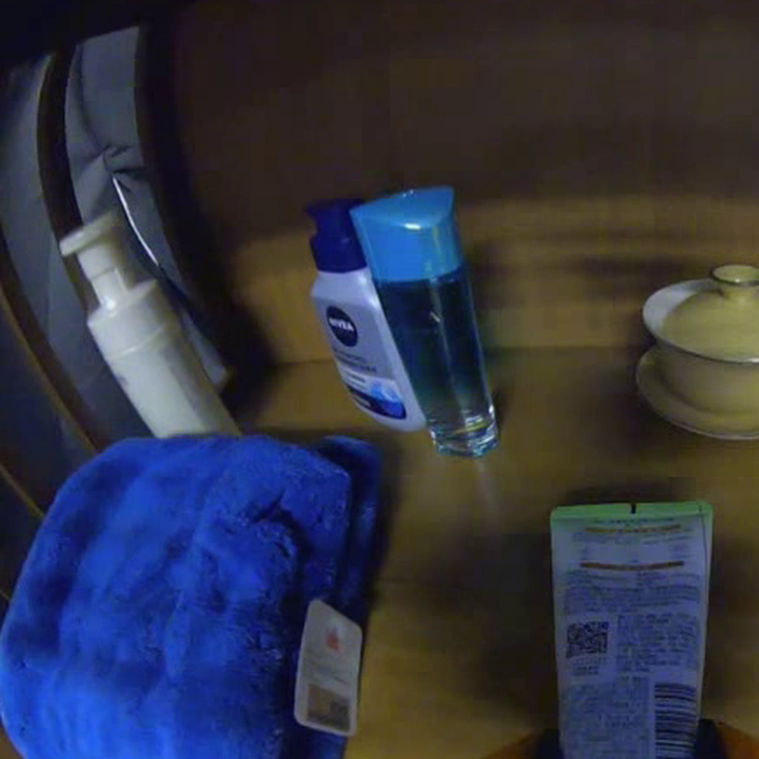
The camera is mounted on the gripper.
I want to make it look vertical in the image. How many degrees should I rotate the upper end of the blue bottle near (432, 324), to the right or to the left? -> turn it right by 17 degrees
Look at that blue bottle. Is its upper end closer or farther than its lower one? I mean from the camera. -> closer
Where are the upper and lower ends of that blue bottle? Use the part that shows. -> (395, 194) and (477, 455)
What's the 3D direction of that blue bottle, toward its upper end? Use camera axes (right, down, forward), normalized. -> [-0.32, -0.77, -0.55]
